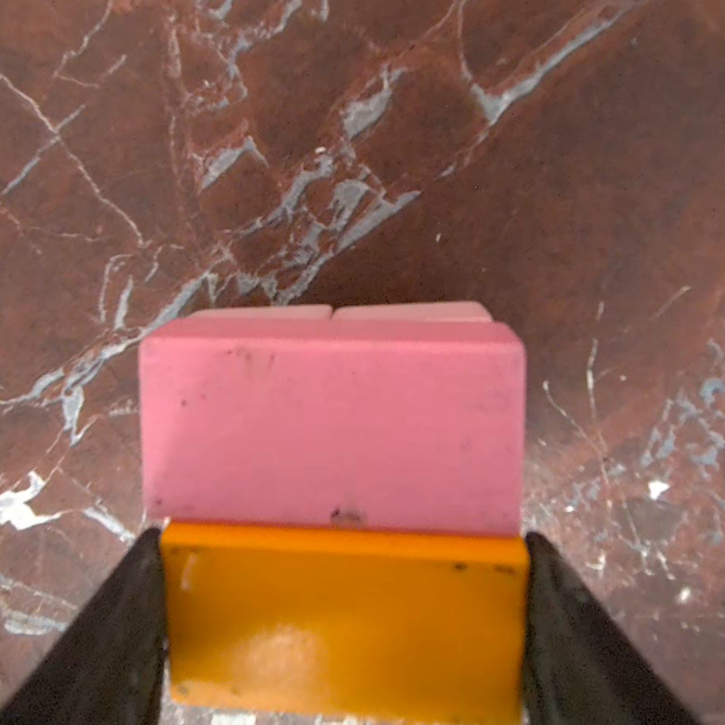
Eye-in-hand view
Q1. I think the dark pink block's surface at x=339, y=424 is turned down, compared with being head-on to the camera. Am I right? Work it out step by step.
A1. Normal (right, down, forward): x=-0.05, y=0.28, z=-0.96
Result: yes

